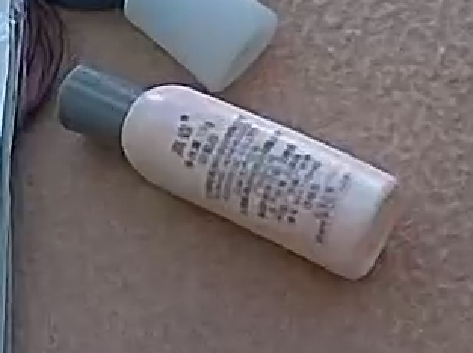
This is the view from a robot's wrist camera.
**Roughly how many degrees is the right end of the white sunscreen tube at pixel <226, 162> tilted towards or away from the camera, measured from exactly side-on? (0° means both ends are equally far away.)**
26 degrees towards

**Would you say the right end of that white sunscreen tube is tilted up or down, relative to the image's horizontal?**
down

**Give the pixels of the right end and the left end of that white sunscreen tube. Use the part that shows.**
<388, 242> and <61, 86>

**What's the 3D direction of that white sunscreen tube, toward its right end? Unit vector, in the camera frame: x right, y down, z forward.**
[0.82, 0.39, -0.41]

